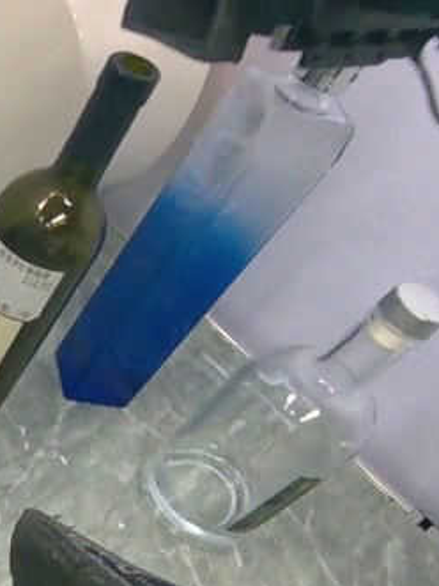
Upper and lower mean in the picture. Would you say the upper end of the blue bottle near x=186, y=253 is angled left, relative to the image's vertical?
No
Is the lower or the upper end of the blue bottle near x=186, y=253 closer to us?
The upper end
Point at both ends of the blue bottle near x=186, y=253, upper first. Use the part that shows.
x=324, y=72 and x=73, y=402
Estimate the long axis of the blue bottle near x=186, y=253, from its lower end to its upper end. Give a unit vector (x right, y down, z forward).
x=0.52, y=-0.68, z=-0.53
